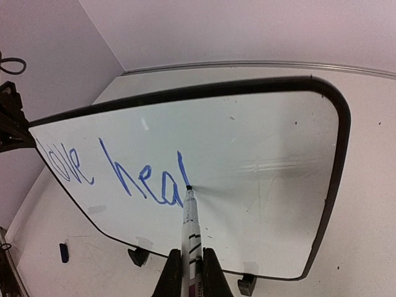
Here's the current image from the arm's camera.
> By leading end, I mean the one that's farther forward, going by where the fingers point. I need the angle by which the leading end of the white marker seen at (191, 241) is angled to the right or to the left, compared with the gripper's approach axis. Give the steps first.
Ends: upper (190, 185); lower (192, 296)
Axis, lower to upper (right, down, forward): x=-0.04, y=-0.36, z=0.93
Fingers: x=-0.02, y=-0.44, z=0.90
Result: 1° left
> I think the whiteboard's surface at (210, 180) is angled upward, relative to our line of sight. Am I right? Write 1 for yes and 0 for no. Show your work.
Normal (right, down, forward): x=-0.35, y=0.60, z=-0.72
Result: 0
